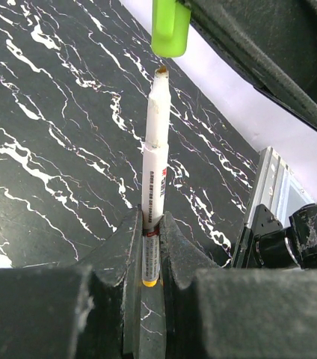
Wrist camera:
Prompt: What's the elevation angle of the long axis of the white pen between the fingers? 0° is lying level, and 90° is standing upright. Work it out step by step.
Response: Ends: lower (148,286); upper (163,66)
Axis, upper to lower (right, down, forward): [-0.06, 0.78, 0.62]
Up: [0.60, -0.42, -0.68]
Result: 52°.

